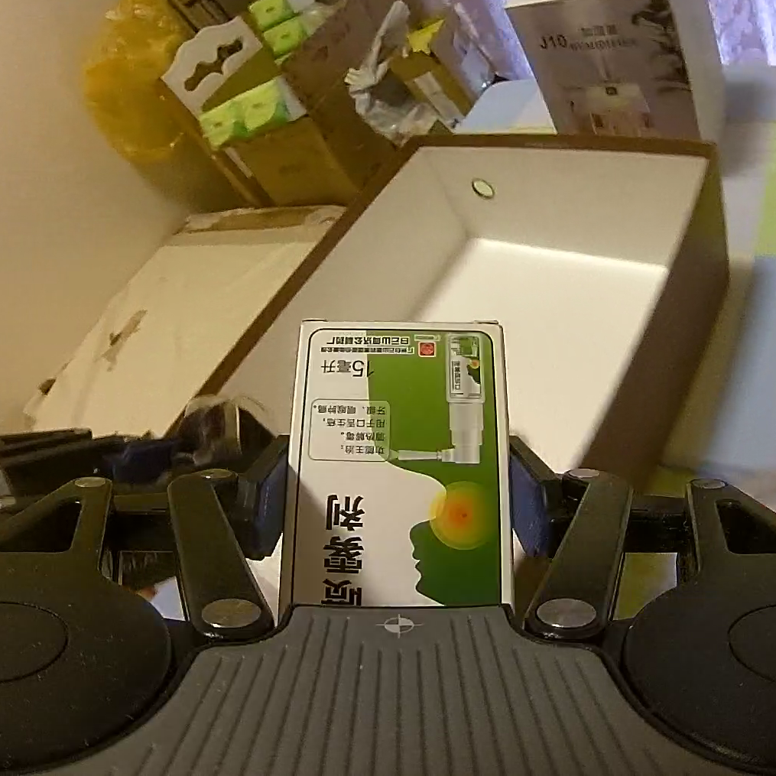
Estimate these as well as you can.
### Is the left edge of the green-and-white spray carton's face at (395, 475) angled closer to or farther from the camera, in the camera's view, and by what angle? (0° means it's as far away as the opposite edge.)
Farther by 2 degrees.

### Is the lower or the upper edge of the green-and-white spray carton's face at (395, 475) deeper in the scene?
Upper.

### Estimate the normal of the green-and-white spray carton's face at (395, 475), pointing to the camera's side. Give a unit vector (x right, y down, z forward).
(-0.05, -0.40, -0.91)

